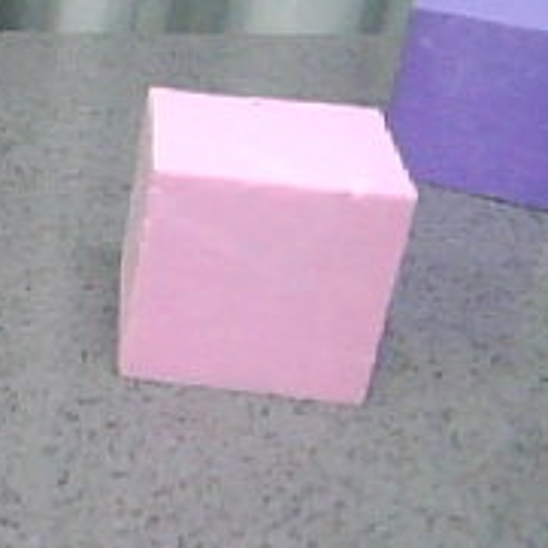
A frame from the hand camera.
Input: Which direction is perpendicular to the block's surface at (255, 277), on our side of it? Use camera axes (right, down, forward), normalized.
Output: [0.07, 0.45, -0.89]
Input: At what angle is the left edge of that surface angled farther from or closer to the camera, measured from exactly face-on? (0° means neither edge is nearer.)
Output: Closer by 4°
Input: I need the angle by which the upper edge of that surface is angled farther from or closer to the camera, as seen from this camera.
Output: Closer by 27°
